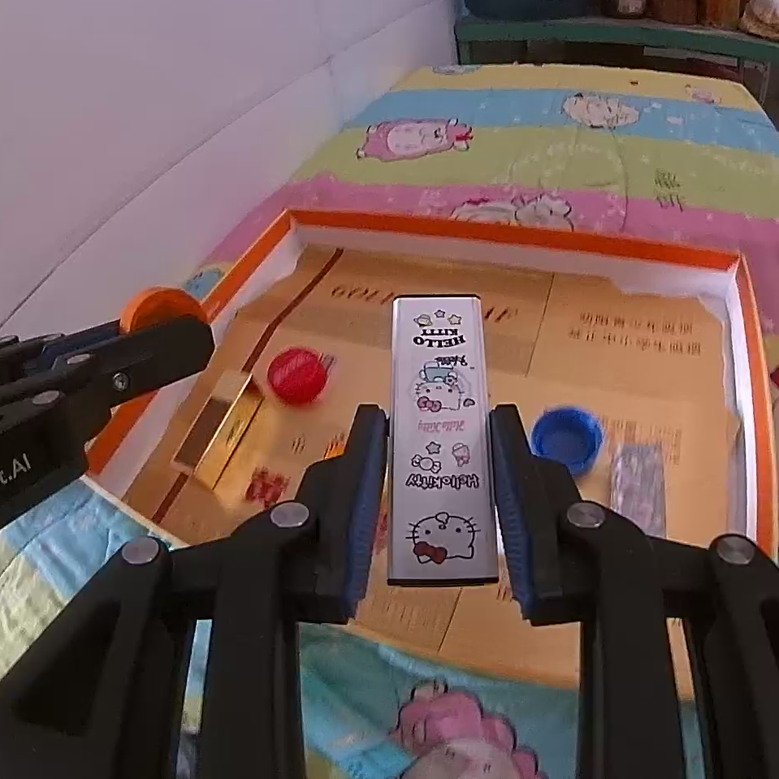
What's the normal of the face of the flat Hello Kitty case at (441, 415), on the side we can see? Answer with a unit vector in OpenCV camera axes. (-0.09, -0.45, -0.89)
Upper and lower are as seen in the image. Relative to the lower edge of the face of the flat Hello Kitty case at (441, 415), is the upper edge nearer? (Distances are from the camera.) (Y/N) N
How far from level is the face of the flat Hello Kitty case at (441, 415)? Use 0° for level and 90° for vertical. 13 degrees
